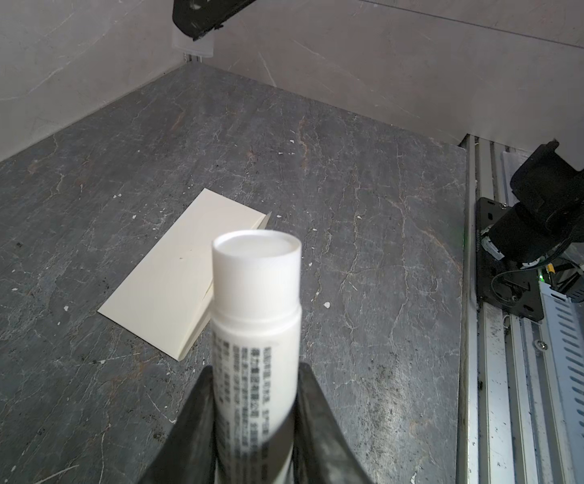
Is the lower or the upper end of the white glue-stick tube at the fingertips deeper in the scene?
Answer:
lower
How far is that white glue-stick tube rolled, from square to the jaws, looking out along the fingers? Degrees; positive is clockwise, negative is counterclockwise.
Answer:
0
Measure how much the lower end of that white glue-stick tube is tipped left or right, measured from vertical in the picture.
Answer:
0 deg
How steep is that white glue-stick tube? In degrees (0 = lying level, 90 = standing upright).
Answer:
52 deg
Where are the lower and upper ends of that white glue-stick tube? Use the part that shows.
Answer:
(x=255, y=483) and (x=255, y=230)
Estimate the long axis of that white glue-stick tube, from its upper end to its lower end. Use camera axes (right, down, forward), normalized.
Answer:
[-0.03, 0.97, 0.25]
